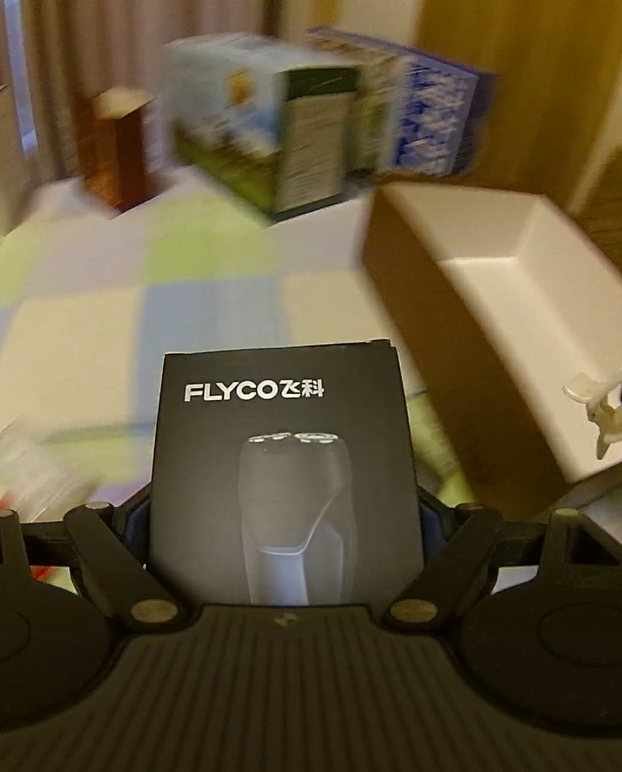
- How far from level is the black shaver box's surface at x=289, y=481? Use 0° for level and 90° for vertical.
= 9 degrees.
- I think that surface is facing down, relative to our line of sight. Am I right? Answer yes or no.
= No.
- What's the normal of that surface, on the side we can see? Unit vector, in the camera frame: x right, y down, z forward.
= x=0.01, y=-0.50, z=-0.86
